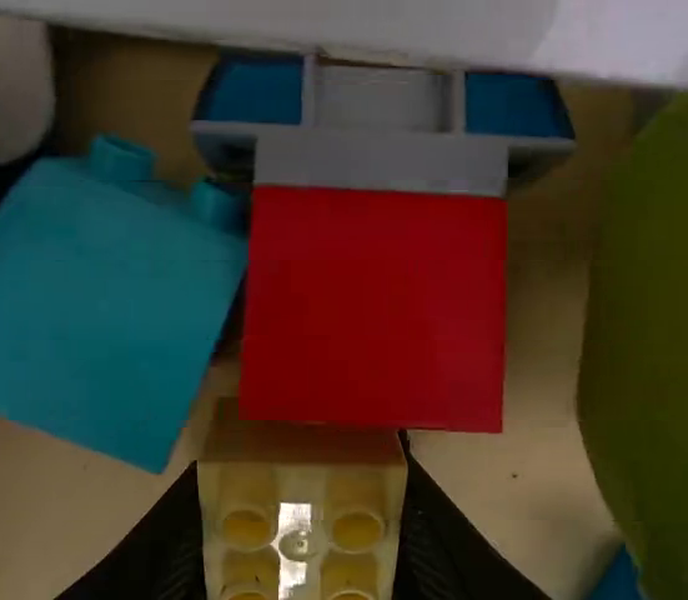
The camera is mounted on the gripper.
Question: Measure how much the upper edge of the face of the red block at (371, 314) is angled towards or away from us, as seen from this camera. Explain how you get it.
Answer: Normal (right, down, forward): x=0.03, y=-0.08, z=-1.00
Result: away from us by 3°

